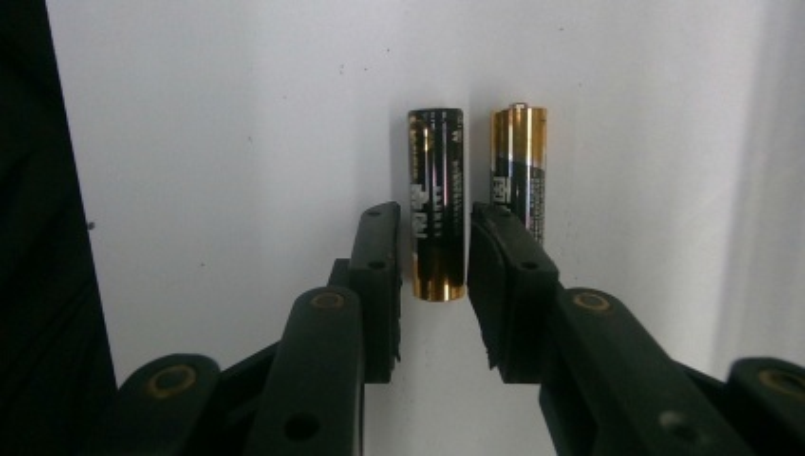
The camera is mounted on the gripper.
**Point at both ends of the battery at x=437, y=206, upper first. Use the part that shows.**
x=433, y=109 and x=440, y=300

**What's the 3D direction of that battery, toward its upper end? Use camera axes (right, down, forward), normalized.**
[-0.05, -0.98, -0.18]

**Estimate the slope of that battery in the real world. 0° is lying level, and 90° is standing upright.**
1°

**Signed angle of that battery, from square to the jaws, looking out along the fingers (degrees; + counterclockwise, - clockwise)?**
3

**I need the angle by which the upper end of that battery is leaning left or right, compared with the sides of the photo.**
Left by 2°

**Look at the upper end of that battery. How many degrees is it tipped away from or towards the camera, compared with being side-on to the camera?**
Towards the camera by 8°

